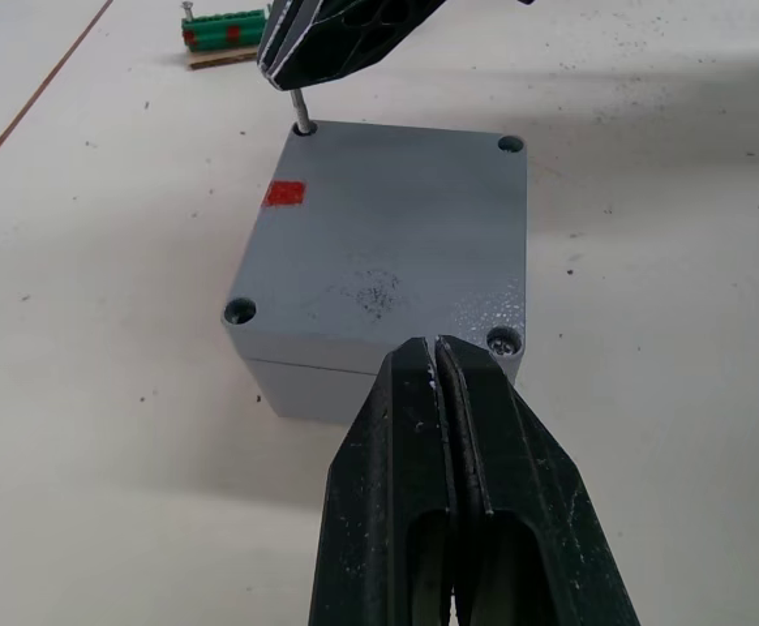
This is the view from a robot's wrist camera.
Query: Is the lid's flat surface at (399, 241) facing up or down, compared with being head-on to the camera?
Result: Up.
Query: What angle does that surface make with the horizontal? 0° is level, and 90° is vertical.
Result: 1 degree.
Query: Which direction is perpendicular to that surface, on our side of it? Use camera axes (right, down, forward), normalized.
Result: (-0.03, -0.54, -0.84)
